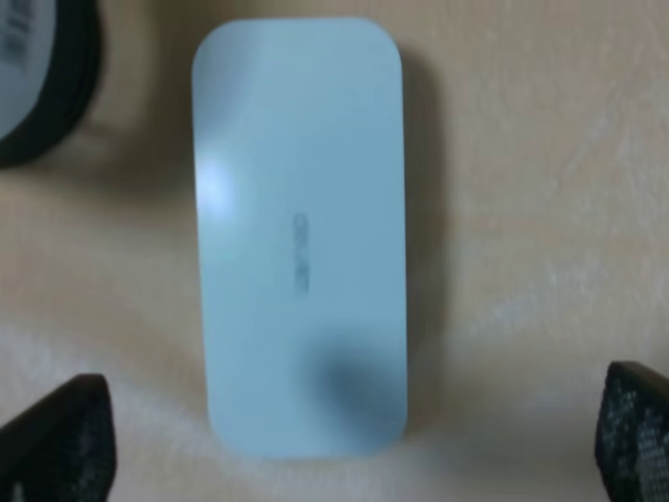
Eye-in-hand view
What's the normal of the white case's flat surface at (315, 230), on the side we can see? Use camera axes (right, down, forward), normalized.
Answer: x=-0.01, y=0.12, z=-0.99
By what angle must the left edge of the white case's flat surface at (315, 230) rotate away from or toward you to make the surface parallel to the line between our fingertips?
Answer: Turn it toward me by 1°
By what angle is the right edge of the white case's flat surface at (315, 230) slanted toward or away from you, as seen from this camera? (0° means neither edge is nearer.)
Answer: Toward by 2°
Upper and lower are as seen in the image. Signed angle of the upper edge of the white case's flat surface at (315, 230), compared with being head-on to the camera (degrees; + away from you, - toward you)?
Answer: -5
